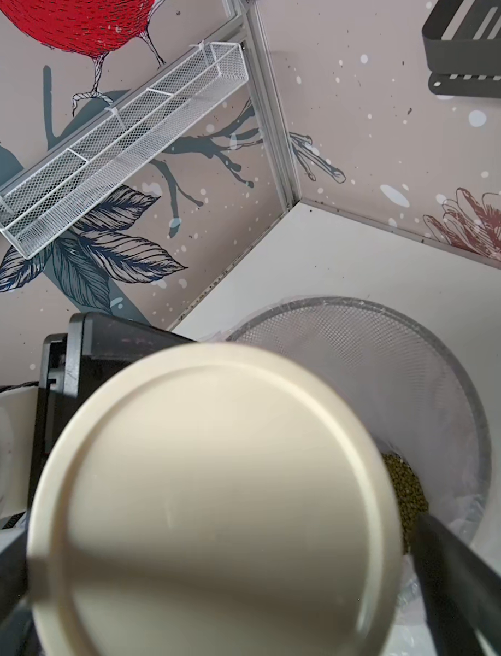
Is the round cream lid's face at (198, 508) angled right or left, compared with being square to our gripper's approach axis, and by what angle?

left by 1°

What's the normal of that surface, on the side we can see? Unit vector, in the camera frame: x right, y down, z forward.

(0.02, -0.09, -1.00)

